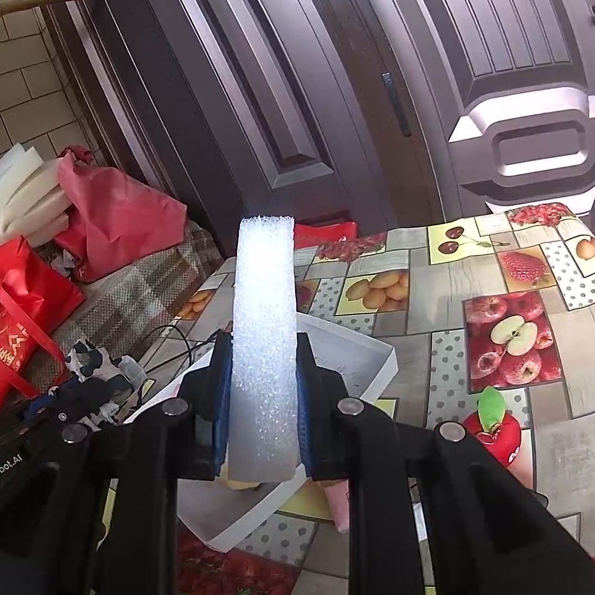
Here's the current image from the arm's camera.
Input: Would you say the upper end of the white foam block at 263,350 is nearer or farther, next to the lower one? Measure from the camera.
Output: farther
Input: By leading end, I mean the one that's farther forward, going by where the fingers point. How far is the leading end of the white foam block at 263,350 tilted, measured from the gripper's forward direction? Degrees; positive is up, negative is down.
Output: 44
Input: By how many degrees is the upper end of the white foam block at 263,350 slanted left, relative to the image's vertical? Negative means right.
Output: 0
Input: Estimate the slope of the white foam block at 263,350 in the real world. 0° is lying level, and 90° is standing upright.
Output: 29 degrees
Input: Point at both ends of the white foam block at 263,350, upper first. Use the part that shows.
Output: 263,217 and 262,481
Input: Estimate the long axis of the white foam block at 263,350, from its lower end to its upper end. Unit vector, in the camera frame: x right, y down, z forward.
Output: x=-0.04, y=-0.91, z=0.41
